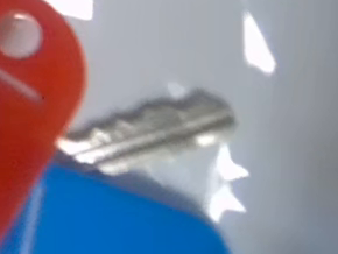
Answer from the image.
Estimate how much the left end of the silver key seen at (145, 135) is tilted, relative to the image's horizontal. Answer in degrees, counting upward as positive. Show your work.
Ends: left (64, 159); right (231, 109)
Result: -17
